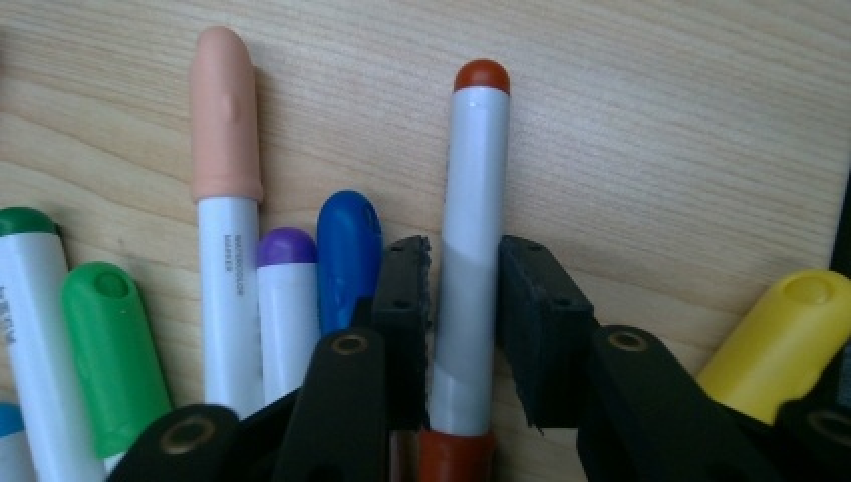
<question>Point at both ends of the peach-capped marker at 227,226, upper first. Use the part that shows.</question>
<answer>223,27 and 233,418</answer>
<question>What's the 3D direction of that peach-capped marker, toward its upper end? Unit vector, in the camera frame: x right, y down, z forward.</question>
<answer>x=-0.08, y=-0.99, z=0.11</answer>
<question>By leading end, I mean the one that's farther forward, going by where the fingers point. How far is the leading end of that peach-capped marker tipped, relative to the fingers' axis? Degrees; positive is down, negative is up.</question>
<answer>-66</answer>
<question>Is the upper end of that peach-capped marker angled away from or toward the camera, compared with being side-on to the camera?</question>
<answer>Away from the camera.</answer>
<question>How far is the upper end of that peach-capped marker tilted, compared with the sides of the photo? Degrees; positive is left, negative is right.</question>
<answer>1</answer>
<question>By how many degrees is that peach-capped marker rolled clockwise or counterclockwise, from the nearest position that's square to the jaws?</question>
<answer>Counterclockwise by 5 deg.</answer>
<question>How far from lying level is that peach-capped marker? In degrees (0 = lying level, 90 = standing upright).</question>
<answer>0 deg.</answer>
